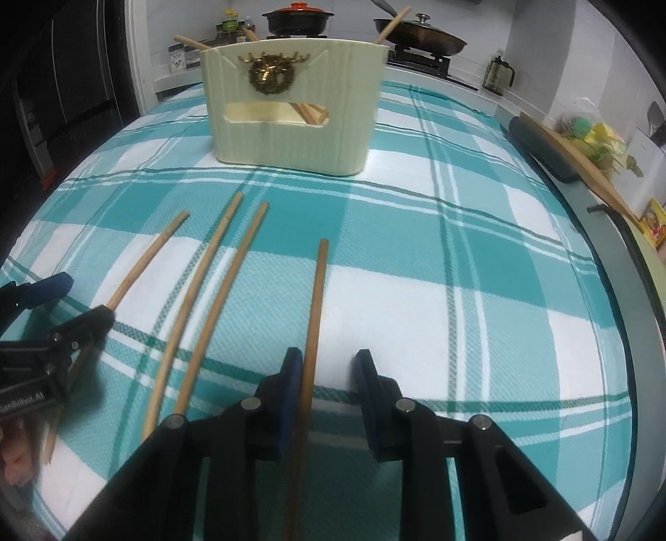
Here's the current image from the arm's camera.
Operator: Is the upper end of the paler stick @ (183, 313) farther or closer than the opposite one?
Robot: Farther
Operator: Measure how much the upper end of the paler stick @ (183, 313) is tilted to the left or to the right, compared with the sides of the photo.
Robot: 21 deg right
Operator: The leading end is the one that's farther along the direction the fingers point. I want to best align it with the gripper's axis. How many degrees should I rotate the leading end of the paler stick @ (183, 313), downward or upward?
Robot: Turn it 41 deg down
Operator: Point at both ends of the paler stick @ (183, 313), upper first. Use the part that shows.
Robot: (242, 193) and (148, 441)
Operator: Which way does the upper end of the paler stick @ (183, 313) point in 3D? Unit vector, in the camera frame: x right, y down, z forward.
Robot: (0.09, -0.78, 0.62)
